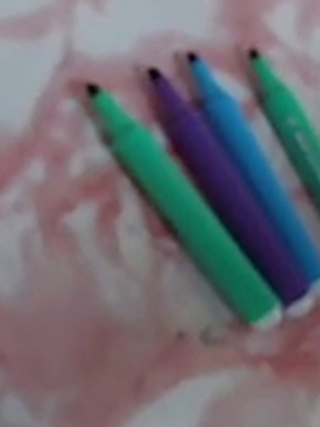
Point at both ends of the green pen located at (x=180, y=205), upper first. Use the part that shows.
(x=88, y=86) and (x=273, y=325)
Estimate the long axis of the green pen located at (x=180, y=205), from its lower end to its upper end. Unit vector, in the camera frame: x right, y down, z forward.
(-0.61, -0.79, -0.06)
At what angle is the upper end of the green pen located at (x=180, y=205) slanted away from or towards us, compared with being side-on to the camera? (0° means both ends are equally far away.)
4° towards us.
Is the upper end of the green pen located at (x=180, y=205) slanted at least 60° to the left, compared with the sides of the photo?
No.
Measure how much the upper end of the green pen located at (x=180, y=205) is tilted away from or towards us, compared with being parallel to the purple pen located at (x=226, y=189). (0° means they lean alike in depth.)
8° towards us.
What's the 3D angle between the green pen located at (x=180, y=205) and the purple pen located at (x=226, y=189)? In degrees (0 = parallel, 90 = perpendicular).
9°.
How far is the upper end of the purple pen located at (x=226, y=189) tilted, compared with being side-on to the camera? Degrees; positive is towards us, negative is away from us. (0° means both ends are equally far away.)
-4
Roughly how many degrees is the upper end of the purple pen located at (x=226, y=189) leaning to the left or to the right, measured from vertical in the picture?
34° to the left.
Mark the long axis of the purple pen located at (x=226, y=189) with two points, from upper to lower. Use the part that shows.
(x=147, y=71) and (x=305, y=307)
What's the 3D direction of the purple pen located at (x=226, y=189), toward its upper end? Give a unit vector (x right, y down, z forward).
(-0.55, -0.83, 0.08)
